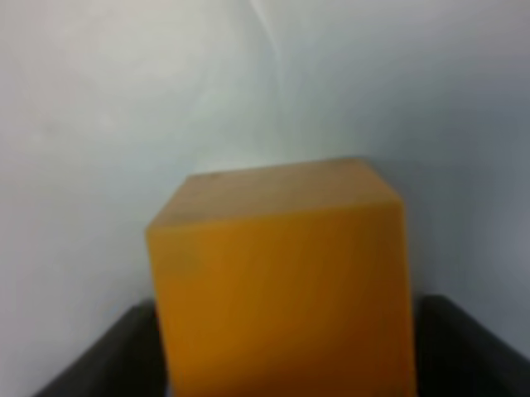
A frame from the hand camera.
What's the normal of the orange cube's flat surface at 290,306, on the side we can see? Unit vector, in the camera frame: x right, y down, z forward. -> (0.02, 0.26, -0.97)
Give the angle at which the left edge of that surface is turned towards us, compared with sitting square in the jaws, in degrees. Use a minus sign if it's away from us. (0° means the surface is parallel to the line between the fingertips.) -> 1
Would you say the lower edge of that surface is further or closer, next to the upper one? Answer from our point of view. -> Further.
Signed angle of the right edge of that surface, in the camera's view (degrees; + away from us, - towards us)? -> 4
